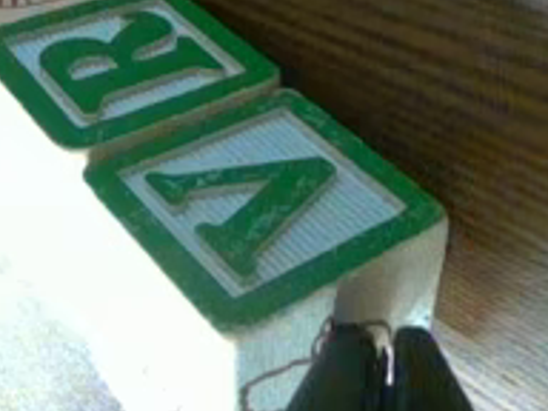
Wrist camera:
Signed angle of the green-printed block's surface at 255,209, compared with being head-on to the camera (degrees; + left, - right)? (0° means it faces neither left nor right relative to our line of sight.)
-3

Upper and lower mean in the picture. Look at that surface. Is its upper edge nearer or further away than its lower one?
further away

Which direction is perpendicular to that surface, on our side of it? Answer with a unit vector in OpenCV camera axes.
[0.05, -0.74, -0.67]

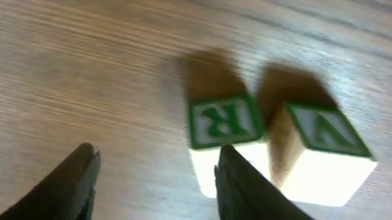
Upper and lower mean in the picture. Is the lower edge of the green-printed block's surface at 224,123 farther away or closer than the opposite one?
closer

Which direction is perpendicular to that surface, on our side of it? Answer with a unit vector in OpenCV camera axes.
[-0.19, -0.65, -0.73]

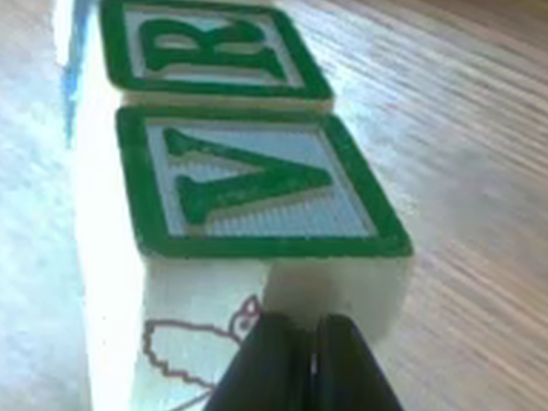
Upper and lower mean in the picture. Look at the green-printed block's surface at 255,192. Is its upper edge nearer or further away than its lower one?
further away

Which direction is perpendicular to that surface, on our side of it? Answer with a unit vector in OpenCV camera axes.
[0.17, -0.81, -0.57]

